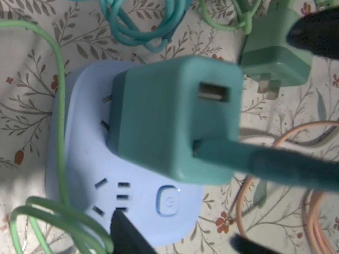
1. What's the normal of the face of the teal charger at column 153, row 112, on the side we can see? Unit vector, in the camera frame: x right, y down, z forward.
[-0.72, -0.05, -0.69]
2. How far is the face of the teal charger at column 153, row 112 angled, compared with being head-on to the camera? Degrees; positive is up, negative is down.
7
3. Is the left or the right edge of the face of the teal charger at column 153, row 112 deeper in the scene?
left
